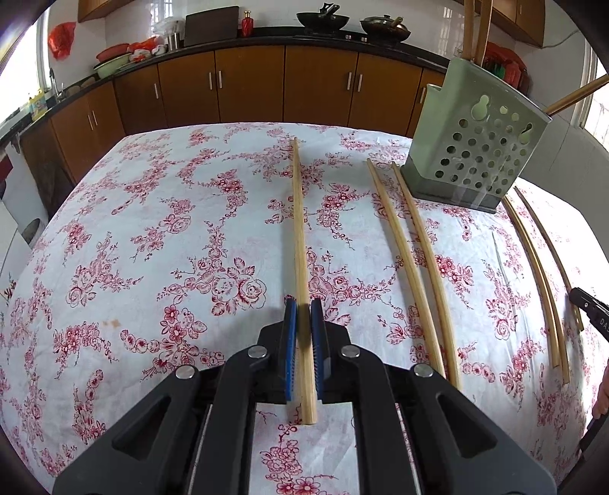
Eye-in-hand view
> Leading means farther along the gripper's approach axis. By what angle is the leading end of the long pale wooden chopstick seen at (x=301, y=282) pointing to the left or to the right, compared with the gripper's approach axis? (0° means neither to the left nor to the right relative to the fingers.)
to the left by 3 degrees
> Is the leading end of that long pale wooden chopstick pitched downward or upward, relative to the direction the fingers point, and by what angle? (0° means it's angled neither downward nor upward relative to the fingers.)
upward by 36 degrees
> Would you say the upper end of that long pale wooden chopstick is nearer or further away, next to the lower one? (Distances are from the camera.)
further away
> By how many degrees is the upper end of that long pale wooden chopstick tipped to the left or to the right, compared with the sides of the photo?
to the left by 3 degrees
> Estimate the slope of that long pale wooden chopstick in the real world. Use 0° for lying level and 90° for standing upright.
1 degree
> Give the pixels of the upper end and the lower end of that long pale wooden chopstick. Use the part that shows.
(x=295, y=138) and (x=309, y=424)
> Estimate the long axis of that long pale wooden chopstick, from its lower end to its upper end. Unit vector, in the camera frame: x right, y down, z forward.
(-0.05, -0.78, 0.63)
